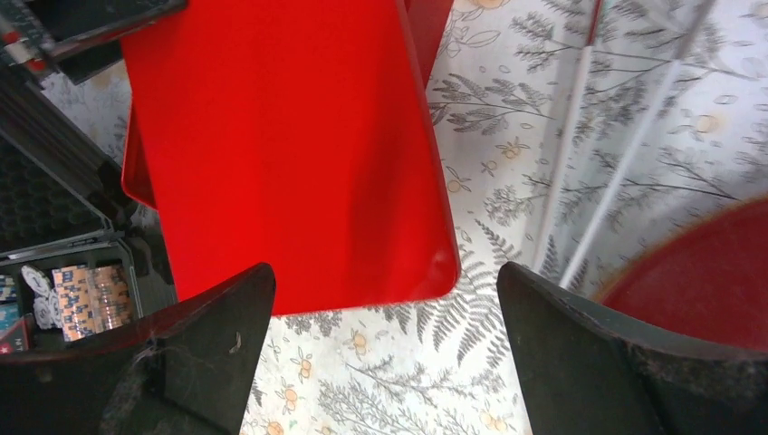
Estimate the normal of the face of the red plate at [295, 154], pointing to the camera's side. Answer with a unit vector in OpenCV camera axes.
(-0.41, 0.16, -0.90)
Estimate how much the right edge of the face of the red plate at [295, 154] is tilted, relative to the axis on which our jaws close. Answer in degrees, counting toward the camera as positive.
23
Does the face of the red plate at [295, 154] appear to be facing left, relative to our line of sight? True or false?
true
